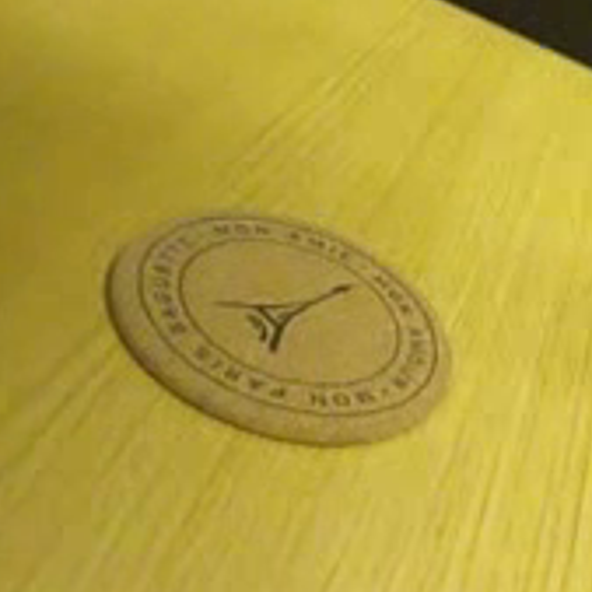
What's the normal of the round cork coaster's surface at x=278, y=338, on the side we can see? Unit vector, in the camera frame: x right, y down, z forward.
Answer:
x=0.30, y=-0.73, z=-0.61
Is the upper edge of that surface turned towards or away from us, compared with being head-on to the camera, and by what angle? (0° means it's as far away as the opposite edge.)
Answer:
48° away
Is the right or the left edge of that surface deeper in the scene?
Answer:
Right
